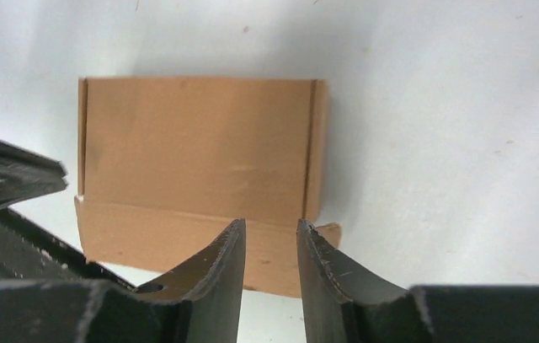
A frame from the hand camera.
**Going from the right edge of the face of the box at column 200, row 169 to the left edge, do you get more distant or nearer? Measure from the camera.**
more distant

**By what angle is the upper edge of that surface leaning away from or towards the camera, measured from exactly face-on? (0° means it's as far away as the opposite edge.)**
2° towards

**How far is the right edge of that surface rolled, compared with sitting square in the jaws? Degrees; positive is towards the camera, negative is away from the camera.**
16

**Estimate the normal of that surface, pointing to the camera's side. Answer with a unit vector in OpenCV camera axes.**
[-0.29, 0.03, -0.96]

